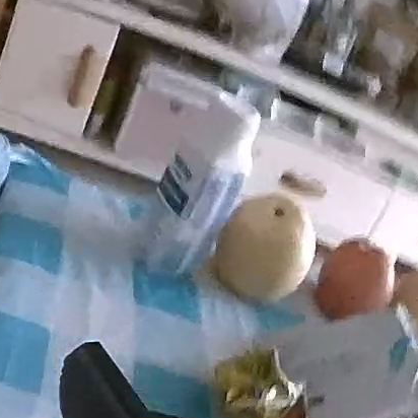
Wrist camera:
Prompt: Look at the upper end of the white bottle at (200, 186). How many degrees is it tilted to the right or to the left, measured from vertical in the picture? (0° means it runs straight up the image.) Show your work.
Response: Ends: upper (235, 96); lower (161, 275)
Result: right by 22°

